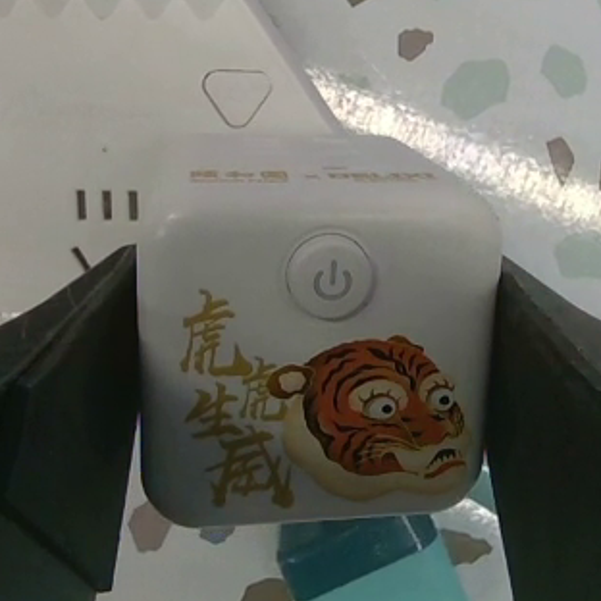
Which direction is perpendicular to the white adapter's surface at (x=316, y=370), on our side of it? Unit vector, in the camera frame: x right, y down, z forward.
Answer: [0.10, 0.35, -0.93]
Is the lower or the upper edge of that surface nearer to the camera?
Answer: the upper edge
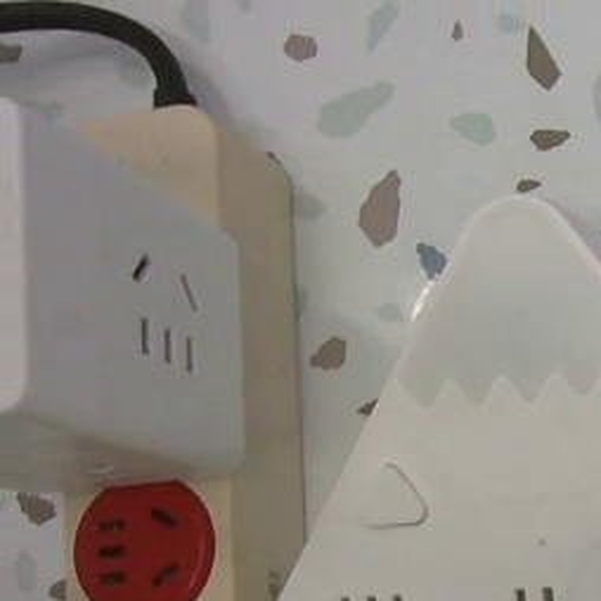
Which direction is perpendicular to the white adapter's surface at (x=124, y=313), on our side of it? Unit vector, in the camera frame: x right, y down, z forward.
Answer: [0.85, -0.16, -0.50]
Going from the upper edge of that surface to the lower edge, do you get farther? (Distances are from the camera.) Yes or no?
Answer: no
